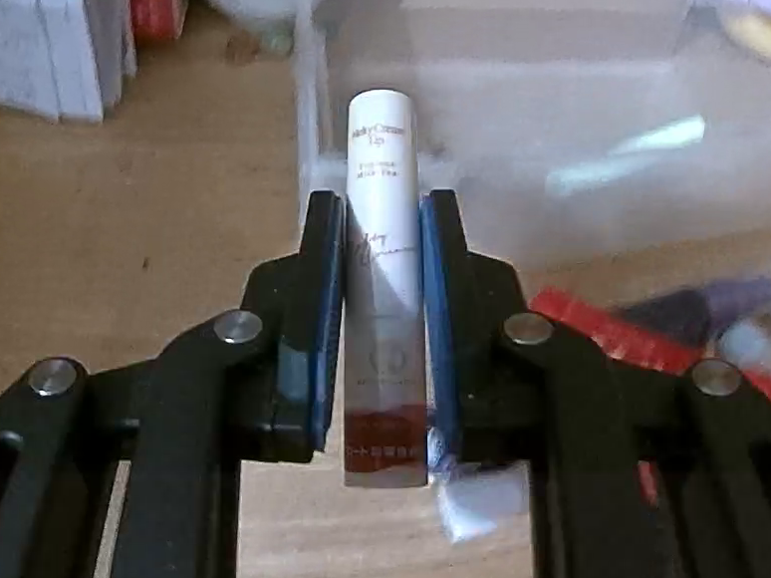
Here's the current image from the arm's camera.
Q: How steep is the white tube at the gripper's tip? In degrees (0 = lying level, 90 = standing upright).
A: 12 deg
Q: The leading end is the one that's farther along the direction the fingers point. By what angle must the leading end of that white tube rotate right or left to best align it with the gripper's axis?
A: turn it 1 deg right
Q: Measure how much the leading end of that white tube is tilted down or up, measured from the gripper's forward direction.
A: 33 deg up
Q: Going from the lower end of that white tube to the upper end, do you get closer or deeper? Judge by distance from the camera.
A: deeper
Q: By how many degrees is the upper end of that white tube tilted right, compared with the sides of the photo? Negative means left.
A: -1
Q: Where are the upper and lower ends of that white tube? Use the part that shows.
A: (380, 90) and (389, 487)
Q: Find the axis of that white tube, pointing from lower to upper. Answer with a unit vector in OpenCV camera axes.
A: x=-0.02, y=-0.94, z=0.33
